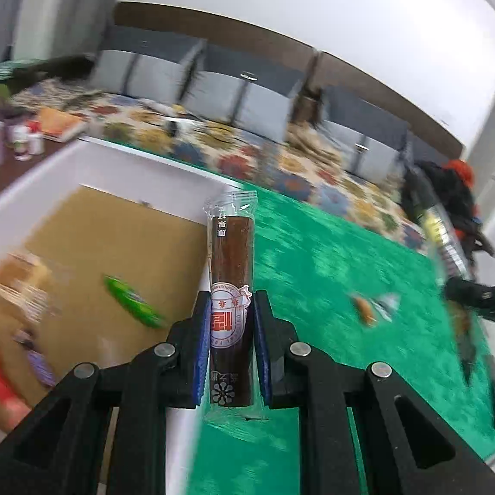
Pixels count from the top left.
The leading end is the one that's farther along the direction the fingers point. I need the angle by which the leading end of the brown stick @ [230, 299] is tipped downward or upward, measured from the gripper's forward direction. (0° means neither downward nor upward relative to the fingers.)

60 degrees upward.

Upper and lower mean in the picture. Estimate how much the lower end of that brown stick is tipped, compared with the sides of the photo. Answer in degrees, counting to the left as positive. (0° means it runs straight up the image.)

0

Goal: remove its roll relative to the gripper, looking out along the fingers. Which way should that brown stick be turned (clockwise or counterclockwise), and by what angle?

0 degrees.

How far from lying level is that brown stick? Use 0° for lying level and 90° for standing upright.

33 degrees.

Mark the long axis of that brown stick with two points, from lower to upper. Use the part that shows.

[230, 407] and [231, 190]

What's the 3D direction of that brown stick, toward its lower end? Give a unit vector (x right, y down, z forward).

x=0.01, y=0.98, z=-0.18

